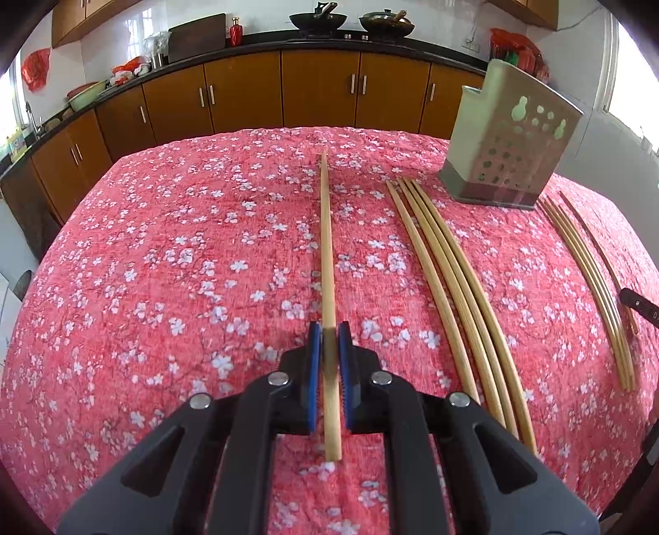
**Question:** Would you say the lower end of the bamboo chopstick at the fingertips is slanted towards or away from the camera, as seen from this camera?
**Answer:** towards

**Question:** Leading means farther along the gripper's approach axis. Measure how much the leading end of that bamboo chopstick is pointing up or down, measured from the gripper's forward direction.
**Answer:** 36° up

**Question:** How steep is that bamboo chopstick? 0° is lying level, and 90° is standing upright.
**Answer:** 0°

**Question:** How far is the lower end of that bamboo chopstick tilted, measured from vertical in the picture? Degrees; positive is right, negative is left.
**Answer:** 2

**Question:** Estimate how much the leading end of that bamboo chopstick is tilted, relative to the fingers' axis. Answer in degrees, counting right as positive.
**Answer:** -2

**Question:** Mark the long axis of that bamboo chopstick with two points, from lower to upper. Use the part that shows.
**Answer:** (334, 461) and (323, 150)

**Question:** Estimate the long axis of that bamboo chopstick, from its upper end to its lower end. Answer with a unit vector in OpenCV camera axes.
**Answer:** [0.03, 0.78, -0.63]

